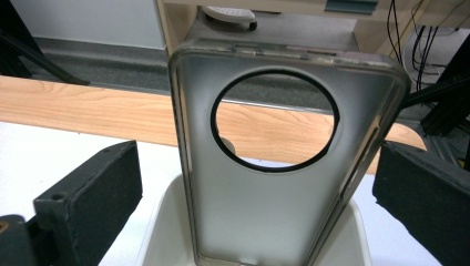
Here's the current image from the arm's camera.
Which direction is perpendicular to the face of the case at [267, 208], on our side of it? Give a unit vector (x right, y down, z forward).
(-0.13, 0.61, -0.78)
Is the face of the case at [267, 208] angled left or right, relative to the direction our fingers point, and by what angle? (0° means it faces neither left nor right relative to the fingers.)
8 degrees left.
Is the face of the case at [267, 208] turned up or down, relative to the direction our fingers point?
Down.
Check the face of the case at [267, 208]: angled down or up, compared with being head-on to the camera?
Down.
